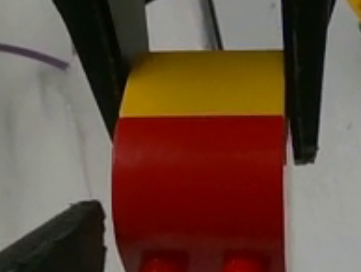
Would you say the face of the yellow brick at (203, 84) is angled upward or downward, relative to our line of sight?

upward

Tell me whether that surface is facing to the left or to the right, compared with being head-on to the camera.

to the left

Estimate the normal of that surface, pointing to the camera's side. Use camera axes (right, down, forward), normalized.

(-0.14, -0.66, -0.74)

